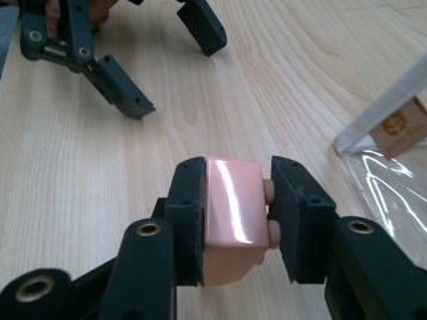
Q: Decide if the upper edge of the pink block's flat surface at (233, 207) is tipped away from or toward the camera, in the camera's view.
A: away
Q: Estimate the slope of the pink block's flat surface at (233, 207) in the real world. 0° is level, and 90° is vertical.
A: 5°
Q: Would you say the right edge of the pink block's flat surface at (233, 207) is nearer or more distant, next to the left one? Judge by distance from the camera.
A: more distant
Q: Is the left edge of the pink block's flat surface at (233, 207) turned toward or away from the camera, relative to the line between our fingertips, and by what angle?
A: 5° toward
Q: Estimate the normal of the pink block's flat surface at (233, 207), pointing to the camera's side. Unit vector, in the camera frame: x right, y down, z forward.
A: (0.09, -0.62, -0.78)
